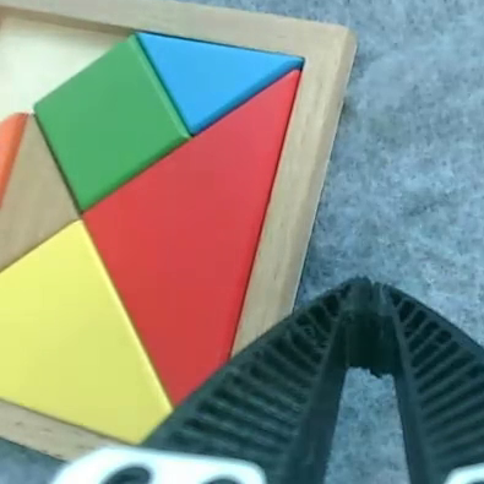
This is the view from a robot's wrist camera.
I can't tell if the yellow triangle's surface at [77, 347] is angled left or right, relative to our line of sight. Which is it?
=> left
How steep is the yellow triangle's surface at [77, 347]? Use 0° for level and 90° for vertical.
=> 1 degree
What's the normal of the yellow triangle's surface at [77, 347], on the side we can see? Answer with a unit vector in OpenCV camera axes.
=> x=-0.44, y=-0.04, z=-0.90
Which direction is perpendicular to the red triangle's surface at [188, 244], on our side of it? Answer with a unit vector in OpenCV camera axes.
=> x=-0.40, y=-0.06, z=-0.92
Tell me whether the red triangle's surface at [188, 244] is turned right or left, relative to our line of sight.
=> left
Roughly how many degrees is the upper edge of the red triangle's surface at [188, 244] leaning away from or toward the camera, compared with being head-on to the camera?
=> 4 degrees away
